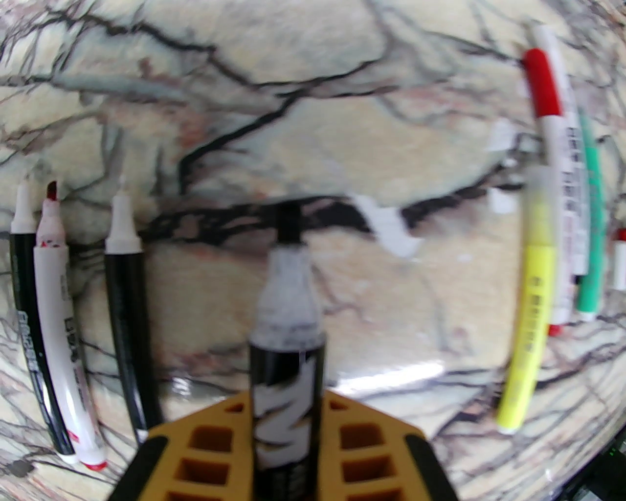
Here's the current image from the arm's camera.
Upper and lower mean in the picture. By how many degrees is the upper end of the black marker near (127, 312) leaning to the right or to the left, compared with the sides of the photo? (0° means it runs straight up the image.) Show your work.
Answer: Ends: upper (122, 177); lower (152, 442)
Result: 6° left
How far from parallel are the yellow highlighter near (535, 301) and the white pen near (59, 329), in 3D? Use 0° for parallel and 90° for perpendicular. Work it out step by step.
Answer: Ends: lower (506, 433); upper (535, 166)
Axis, upper to lower (right, down, forward): (0.00, 1.00, 0.04)
Other ends: upper (52, 181); lower (99, 470)
Other axis, lower to upper: (-0.01, -1.00, -0.05)
Result: 1°
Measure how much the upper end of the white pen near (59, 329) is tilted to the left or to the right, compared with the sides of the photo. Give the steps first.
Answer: Ends: upper (52, 181); lower (99, 470)
Result: 9° left
